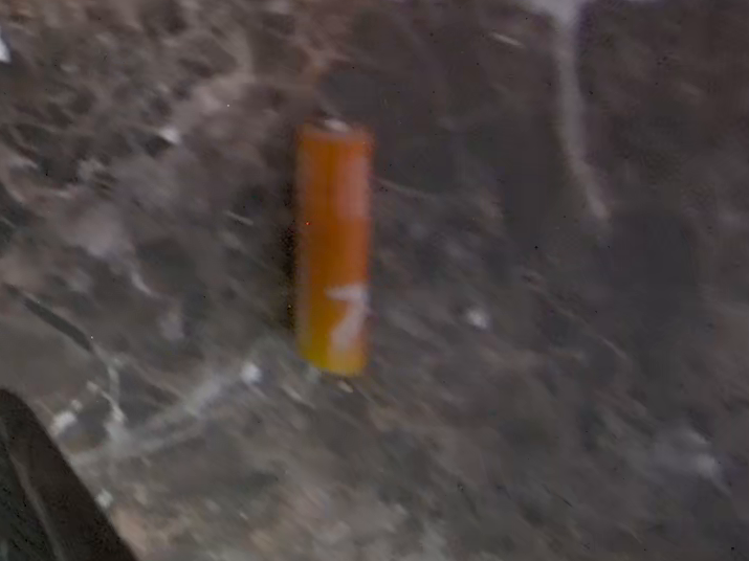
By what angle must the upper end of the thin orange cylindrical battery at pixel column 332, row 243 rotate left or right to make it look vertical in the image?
turn it 2 deg left
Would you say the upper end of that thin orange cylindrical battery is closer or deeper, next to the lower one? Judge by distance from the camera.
closer
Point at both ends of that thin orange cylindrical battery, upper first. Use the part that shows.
column 336, row 121 and column 328, row 371
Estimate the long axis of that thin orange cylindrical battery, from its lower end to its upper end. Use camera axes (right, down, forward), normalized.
x=0.11, y=-0.90, z=-0.43
